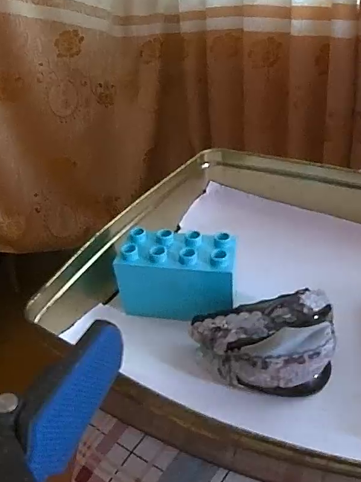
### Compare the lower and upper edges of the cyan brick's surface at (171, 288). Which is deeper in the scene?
Lower.

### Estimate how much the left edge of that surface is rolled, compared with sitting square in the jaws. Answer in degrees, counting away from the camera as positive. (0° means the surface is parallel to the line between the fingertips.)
1

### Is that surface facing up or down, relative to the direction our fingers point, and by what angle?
Down by 14 degrees.

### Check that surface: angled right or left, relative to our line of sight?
Left.

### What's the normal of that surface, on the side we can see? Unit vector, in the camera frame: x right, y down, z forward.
[-0.22, 0.55, -0.81]

